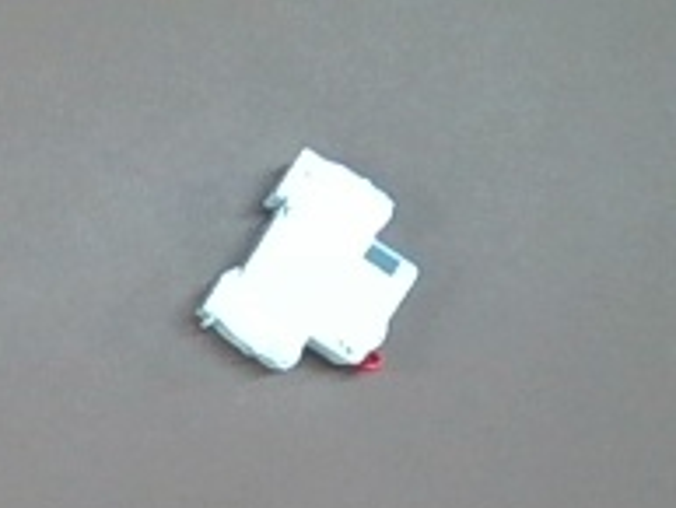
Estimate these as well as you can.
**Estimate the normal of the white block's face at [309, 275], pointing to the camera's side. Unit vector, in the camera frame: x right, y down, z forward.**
(0.19, -0.08, -0.98)

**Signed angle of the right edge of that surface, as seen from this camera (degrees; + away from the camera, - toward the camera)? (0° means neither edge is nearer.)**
10

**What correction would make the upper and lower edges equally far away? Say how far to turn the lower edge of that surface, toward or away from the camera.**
turn it away from the camera by 4°

